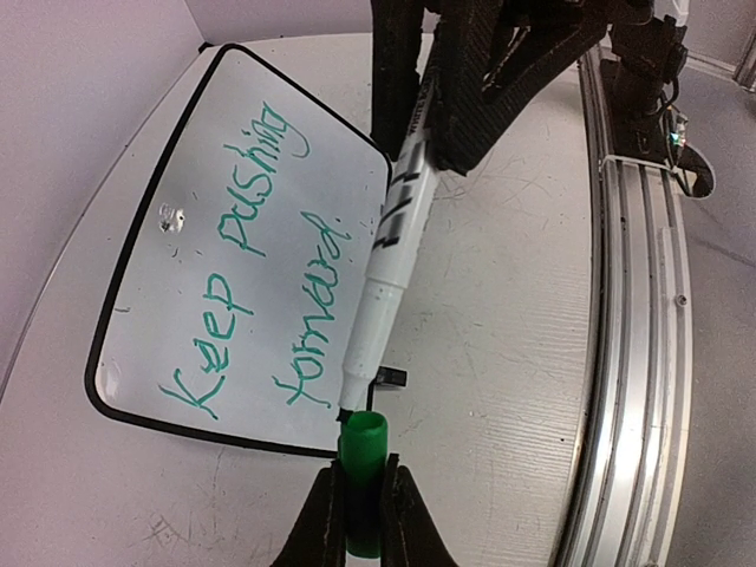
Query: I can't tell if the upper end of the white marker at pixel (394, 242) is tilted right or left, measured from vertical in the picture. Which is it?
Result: Right.
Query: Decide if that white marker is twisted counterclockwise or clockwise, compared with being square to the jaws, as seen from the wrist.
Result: Clockwise.
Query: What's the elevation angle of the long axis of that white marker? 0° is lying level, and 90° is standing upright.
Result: 28 deg.
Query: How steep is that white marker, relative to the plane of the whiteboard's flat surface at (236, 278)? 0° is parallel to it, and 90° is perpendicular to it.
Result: 27 deg.
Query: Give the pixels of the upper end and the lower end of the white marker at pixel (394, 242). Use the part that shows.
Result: (435, 73) and (351, 411)
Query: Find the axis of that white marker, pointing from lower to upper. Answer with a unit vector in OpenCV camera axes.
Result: [0.24, -0.97, -0.10]
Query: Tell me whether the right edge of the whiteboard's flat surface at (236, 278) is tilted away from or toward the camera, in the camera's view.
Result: Away.
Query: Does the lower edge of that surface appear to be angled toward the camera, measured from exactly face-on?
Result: Yes.
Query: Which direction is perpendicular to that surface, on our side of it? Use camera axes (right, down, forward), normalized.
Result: [0.73, -0.21, -0.64]
